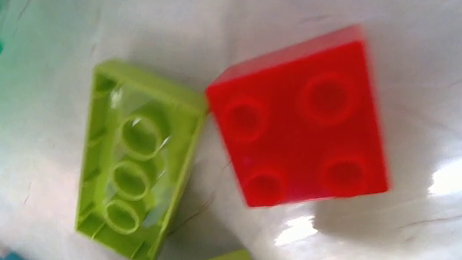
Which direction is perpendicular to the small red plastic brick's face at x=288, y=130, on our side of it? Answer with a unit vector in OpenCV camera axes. [-0.25, 0.32, -0.91]
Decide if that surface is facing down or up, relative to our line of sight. Down
